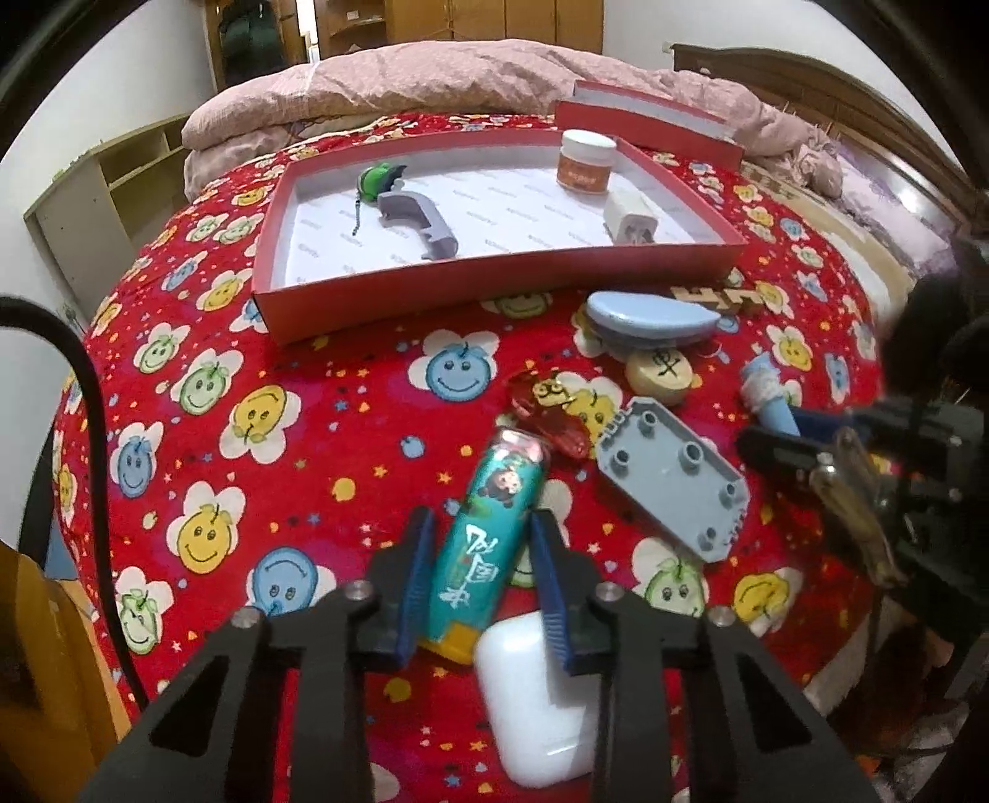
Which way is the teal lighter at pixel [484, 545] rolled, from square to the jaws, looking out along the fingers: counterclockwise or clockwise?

CW.

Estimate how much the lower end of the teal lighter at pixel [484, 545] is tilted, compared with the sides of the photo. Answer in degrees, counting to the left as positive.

22

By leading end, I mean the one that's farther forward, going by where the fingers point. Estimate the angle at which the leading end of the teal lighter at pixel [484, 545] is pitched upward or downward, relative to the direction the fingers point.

Up by 47 degrees.

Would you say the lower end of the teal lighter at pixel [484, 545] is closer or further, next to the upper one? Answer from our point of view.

Closer.

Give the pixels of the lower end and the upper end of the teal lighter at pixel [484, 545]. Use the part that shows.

[438, 656] and [527, 432]

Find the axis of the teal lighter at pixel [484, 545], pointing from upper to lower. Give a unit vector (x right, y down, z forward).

[-0.34, 0.79, -0.50]

